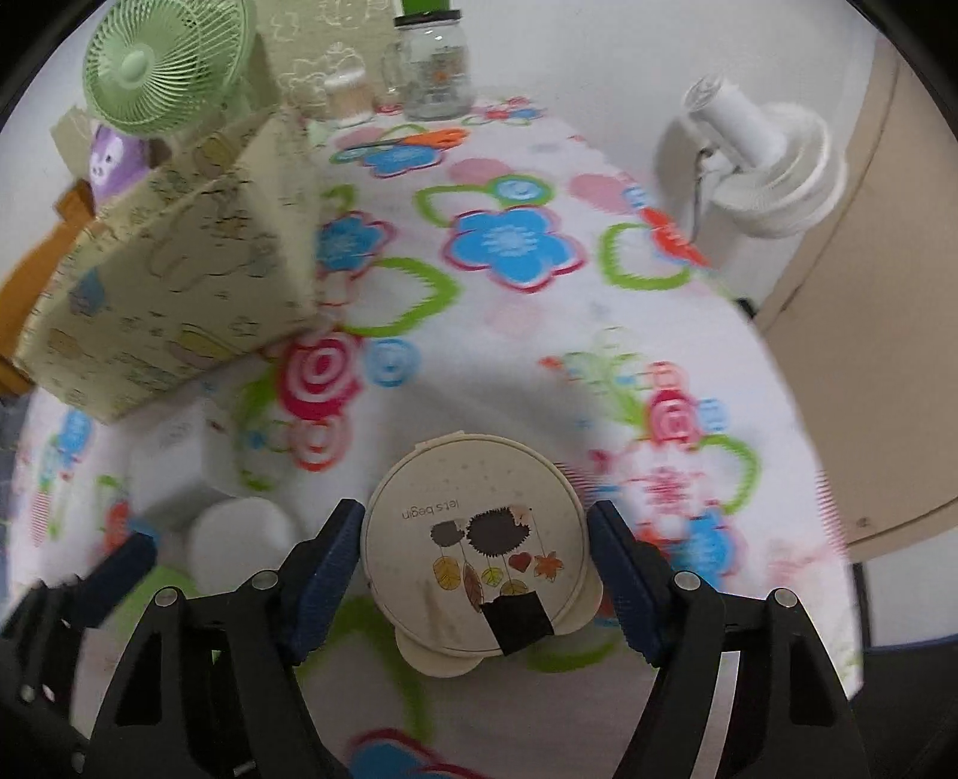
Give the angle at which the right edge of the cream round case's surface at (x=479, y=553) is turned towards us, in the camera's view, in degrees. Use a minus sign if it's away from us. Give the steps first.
Normal (right, down, forward): x=0.05, y=-0.48, z=-0.87
Result: -3
